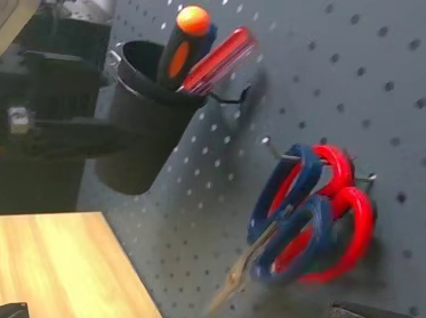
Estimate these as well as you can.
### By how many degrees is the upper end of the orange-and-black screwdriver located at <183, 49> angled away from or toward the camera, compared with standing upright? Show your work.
Ends: upper <202, 8>; lower <165, 87>
Axis, lower to upper (right, down, forward): x=0.41, y=-0.58, z=-0.70
Up: x=0.32, y=-0.87, z=-0.38
Result: 25 deg toward the camera

